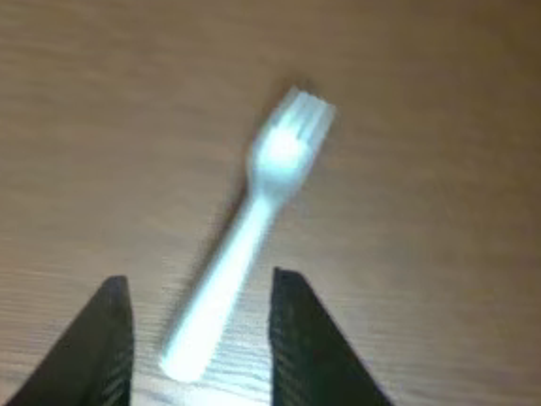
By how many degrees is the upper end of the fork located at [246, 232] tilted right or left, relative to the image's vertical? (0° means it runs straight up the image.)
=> right by 26 degrees
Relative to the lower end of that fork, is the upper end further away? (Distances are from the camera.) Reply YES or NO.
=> NO
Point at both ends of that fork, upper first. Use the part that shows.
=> [313, 96] and [173, 379]
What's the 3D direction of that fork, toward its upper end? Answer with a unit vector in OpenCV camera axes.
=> [0.45, -0.88, -0.14]
